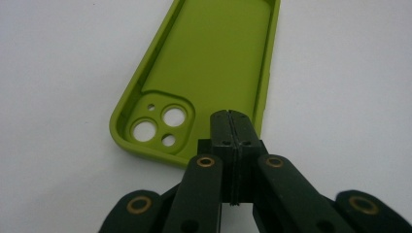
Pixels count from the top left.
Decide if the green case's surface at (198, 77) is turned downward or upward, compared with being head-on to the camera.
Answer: Up.
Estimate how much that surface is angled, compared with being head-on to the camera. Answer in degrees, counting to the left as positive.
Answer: -4
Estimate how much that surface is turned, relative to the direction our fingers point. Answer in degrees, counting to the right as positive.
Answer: 7
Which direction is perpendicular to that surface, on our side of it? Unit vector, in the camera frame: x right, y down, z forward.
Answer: [0.08, -0.42, -0.90]
